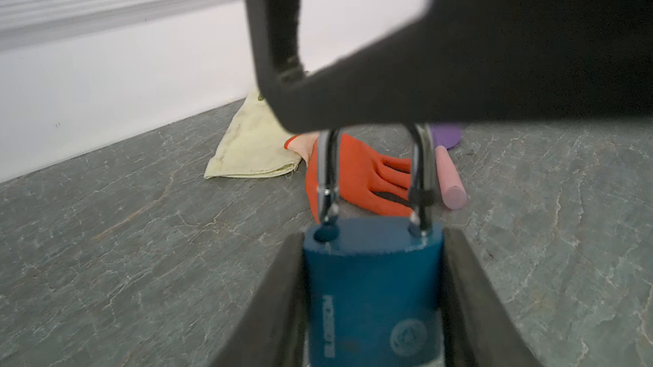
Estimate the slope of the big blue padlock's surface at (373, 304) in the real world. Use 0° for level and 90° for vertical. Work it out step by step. Normal (right, down, forward): [-0.10, 0.35, -0.93]
Up: [-0.14, -0.72, -0.68]
Result: 67°.
